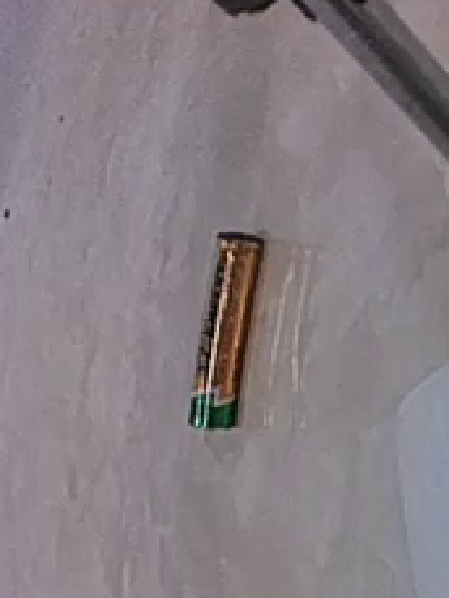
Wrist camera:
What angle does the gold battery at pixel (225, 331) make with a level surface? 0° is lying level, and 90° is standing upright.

1°

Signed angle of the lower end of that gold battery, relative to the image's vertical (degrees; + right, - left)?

-9

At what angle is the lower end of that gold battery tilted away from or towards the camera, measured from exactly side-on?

away by 2°

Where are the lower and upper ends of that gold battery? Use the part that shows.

(212, 429) and (243, 234)

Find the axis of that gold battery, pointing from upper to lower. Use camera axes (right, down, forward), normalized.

(-0.15, 0.99, 0.00)

